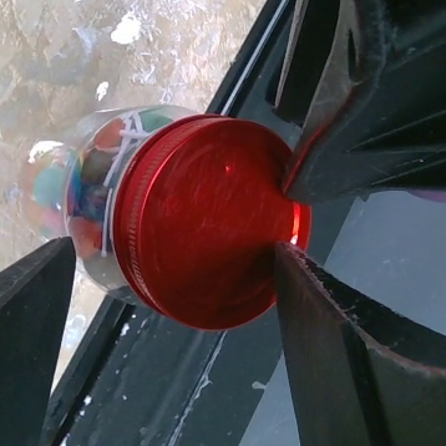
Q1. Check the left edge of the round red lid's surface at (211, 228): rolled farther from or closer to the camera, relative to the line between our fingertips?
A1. closer to the camera

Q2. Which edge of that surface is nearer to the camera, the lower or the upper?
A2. the upper edge

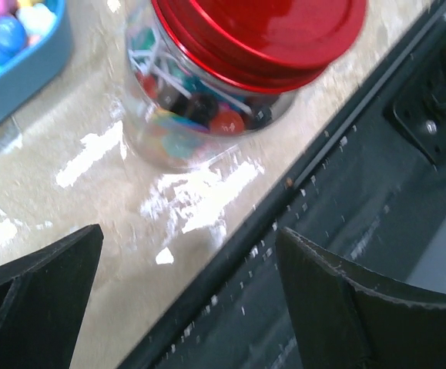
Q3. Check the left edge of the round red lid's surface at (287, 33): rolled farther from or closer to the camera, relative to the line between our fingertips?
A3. closer to the camera

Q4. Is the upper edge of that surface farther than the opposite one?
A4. yes

